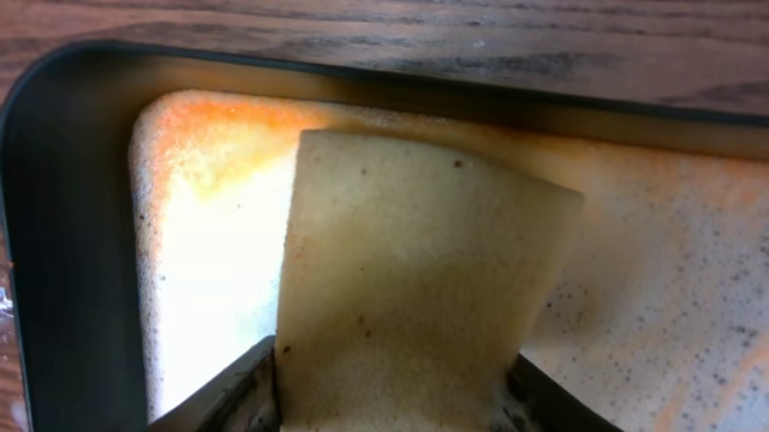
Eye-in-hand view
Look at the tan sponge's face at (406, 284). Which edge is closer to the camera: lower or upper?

the upper edge

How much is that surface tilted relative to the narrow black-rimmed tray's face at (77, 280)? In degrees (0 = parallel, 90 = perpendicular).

80°

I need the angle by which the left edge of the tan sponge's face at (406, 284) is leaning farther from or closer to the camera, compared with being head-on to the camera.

farther from the camera by 1°

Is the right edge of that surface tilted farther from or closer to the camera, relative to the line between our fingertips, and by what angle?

closer to the camera by 4°

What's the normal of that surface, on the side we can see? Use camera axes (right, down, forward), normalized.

x=-0.06, y=0.16, z=-0.99

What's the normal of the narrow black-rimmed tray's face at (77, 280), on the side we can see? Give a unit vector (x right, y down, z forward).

x=0.96, y=0.17, z=-0.20

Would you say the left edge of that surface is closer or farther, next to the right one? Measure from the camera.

closer

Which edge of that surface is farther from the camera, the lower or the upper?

the lower edge

